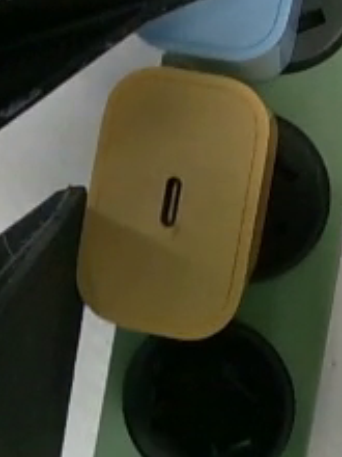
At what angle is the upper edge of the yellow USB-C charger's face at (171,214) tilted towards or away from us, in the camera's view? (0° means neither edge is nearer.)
towards by 4 deg
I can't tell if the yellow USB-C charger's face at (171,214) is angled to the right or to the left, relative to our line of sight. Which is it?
left
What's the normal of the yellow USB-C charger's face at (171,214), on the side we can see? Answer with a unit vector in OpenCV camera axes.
x=-0.20, y=0.09, z=-0.97
